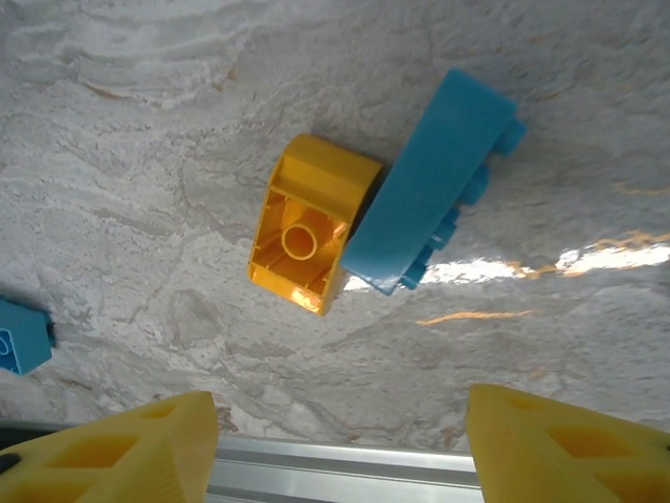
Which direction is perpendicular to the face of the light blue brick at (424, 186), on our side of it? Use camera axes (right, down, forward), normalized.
[-0.34, 0.33, -0.88]
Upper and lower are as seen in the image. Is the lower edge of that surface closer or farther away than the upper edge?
Farther away
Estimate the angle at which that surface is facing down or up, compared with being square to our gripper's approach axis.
5° up
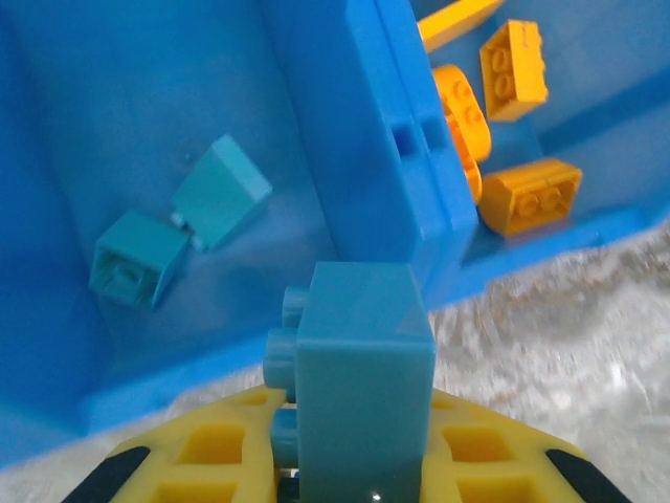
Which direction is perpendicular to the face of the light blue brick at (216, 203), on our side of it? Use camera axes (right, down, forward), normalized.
[-0.42, 0.41, -0.81]
